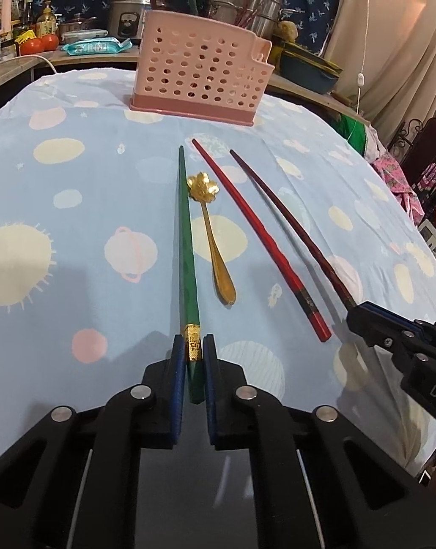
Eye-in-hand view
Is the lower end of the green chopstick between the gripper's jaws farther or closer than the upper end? closer
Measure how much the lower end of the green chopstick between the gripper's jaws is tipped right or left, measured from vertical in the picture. right by 3 degrees
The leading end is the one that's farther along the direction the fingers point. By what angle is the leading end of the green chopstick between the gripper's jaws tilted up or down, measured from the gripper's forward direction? up by 38 degrees
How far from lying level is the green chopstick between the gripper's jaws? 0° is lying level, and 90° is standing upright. 4 degrees
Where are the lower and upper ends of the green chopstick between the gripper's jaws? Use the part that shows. <196, 403> and <180, 146>
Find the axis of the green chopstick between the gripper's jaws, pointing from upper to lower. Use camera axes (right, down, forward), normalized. (0.12, 0.80, -0.58)
